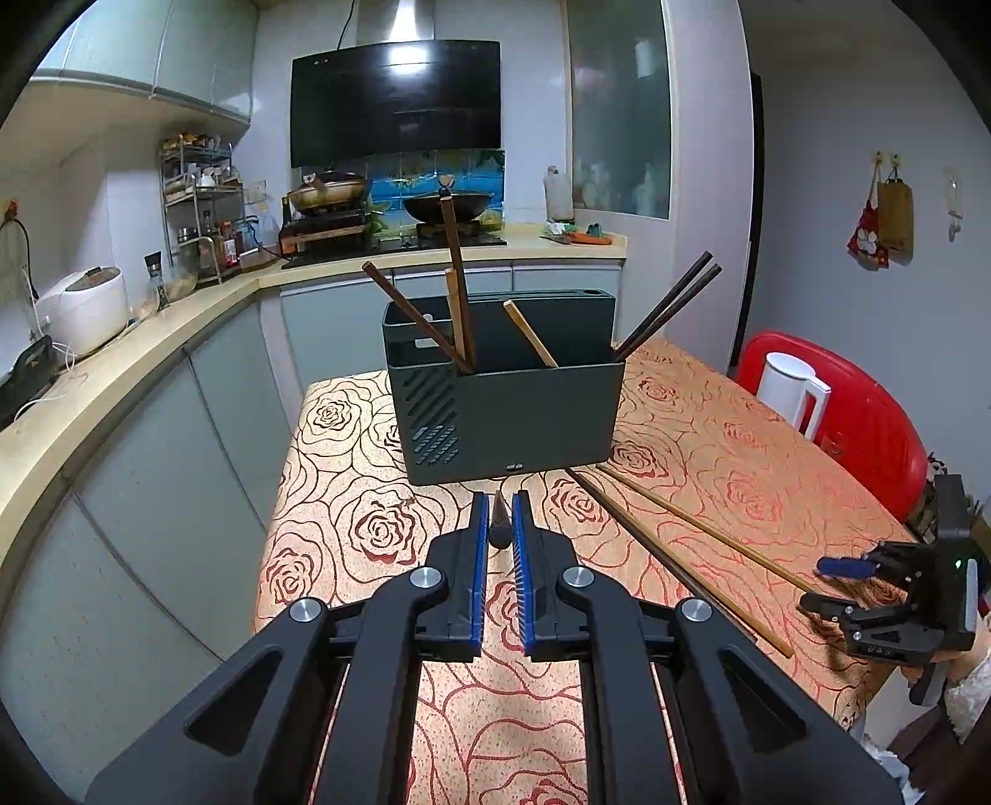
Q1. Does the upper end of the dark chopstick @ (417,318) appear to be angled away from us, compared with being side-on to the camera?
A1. No

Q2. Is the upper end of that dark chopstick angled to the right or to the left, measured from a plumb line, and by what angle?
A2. To the left by 34°

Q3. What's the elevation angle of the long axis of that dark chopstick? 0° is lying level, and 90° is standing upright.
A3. 52°

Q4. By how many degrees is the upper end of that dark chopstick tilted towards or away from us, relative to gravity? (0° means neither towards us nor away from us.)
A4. Towards us by 22°

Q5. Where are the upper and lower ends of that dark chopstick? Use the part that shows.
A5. (364,263) and (471,372)

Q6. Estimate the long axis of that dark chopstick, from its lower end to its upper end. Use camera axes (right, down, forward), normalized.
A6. (-0.47, -0.47, -0.75)

